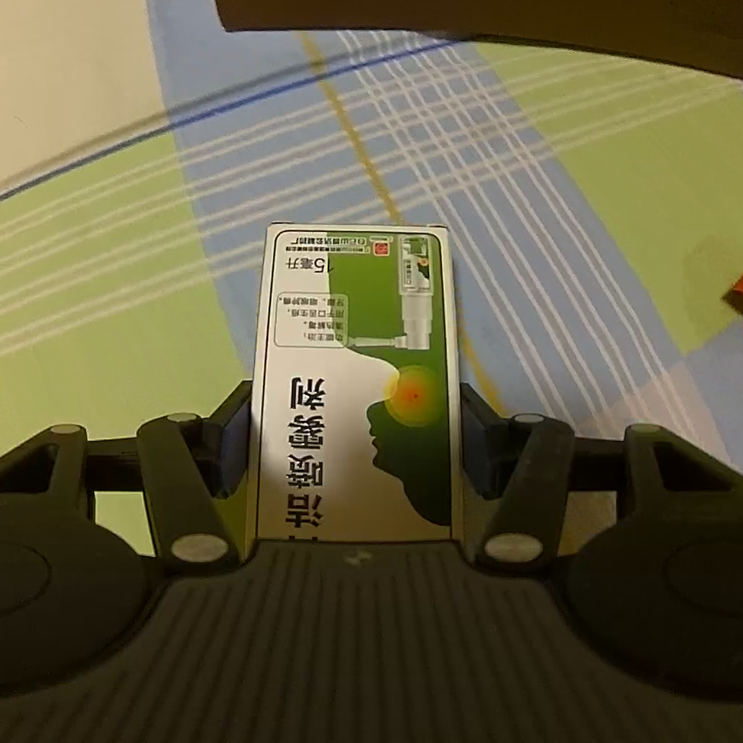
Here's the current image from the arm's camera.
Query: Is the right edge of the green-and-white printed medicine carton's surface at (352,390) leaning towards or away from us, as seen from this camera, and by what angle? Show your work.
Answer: Normal (right, down, forward): x=0.05, y=-0.25, z=-0.97
Result: Away from us by 1°
